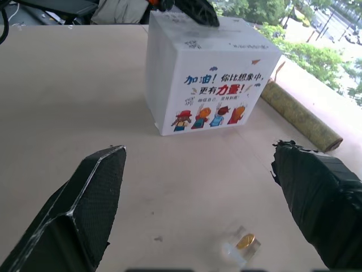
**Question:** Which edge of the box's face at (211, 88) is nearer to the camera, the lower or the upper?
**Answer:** Upper

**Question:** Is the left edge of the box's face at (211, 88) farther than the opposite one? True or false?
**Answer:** False

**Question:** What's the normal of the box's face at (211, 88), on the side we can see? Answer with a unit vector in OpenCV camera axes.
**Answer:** (0.34, 0.64, -0.69)

